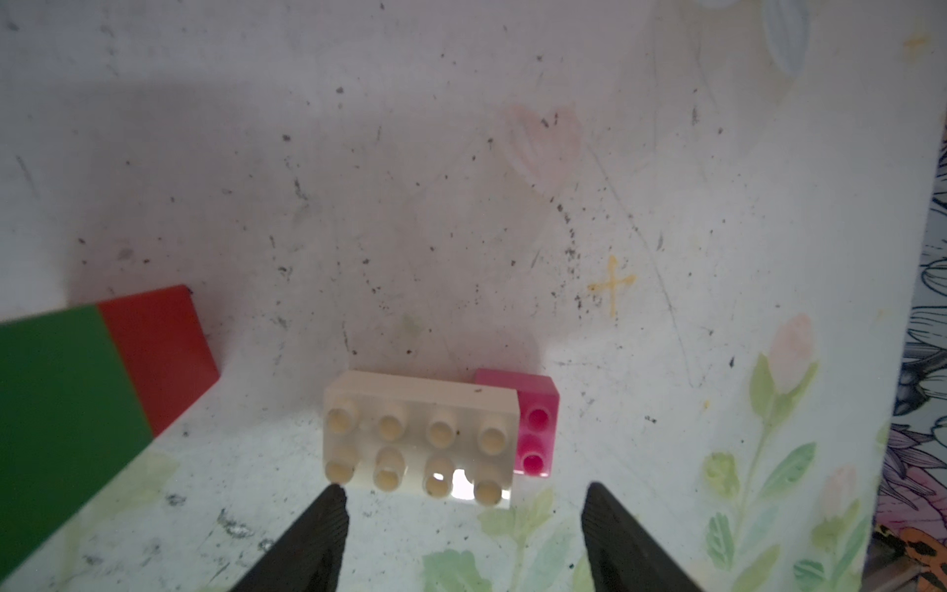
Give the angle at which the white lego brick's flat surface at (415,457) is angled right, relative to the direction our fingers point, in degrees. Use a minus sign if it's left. -1
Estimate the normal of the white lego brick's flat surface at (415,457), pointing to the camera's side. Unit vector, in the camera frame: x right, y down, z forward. x=0.00, y=0.01, z=-1.00
